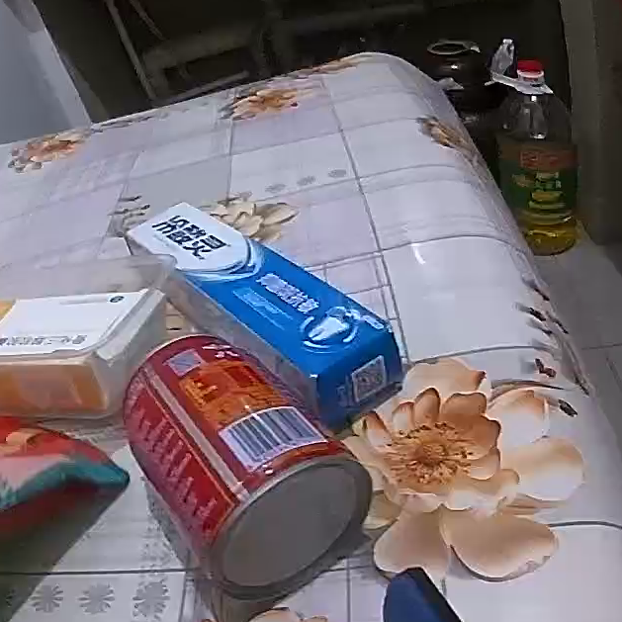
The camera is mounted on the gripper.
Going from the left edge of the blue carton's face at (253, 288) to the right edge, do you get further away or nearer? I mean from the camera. Nearer.
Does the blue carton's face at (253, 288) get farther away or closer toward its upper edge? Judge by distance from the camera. Farther away.
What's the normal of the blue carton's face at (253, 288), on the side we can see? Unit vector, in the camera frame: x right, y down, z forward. x=-0.18, y=-0.78, z=-0.60
